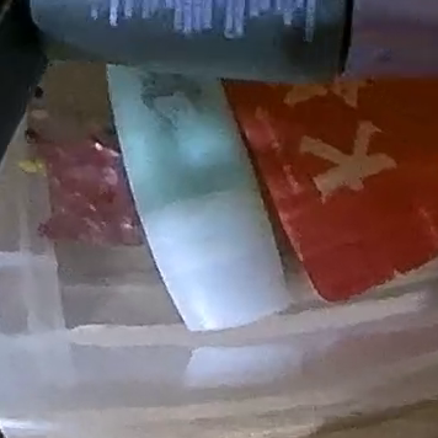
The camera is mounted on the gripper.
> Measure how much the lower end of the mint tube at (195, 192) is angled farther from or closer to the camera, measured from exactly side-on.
0 deg
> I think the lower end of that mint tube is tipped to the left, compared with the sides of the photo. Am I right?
No
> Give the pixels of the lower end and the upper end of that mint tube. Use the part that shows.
(247, 323) and (149, 57)
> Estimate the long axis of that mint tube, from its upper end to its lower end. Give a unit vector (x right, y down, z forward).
[0.32, 0.95, 0.04]
